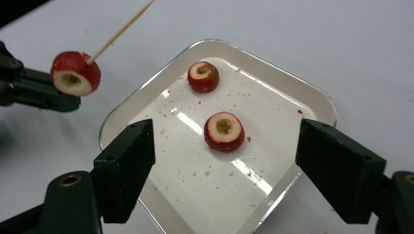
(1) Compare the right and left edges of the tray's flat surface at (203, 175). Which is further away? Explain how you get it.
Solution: Normal (right, down, forward): [-0.20, -0.50, -0.84]
Result: Left.
